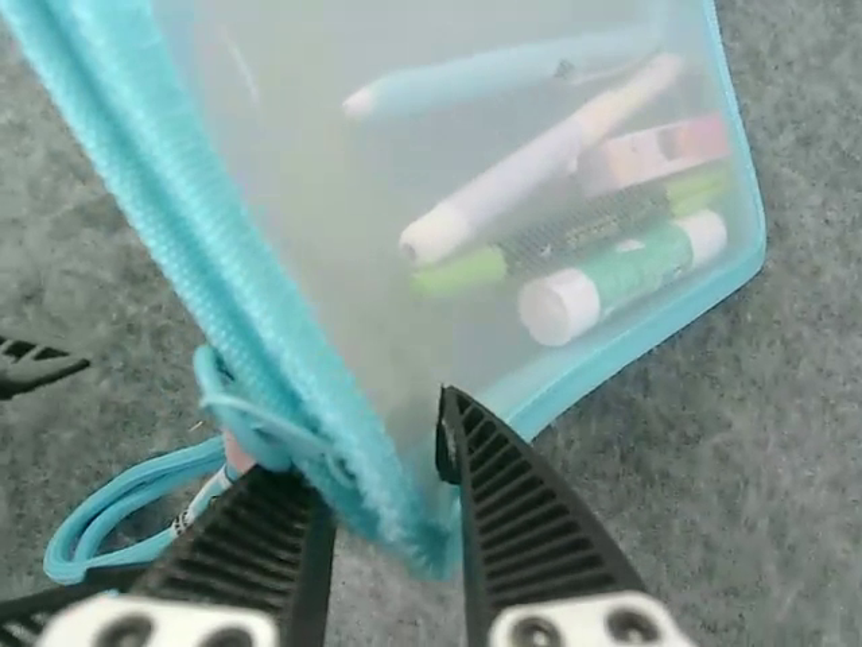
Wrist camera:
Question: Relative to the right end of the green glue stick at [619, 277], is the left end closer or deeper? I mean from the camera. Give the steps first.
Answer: Ends: left [525, 327]; right [723, 220]
Axis, right to left (right, down, forward): x=-0.85, y=0.43, z=-0.31
Result: Closer.

